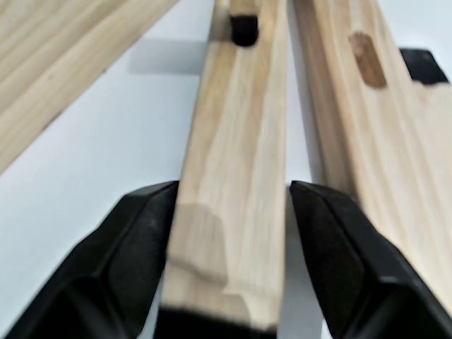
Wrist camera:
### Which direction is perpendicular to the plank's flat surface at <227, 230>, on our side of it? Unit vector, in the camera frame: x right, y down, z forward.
[-0.05, -0.43, -0.90]

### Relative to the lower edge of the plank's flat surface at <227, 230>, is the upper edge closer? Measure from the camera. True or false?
false

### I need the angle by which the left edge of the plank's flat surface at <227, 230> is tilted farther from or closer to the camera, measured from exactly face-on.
farther by 2°

